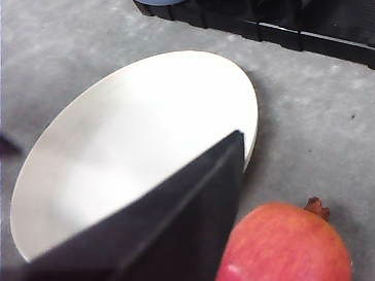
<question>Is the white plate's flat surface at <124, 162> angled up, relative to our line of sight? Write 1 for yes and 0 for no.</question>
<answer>1</answer>
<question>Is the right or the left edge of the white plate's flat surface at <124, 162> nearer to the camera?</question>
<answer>The right edge</answer>
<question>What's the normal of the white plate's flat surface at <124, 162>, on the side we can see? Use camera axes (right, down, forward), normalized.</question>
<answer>[-0.46, -0.54, -0.70]</answer>
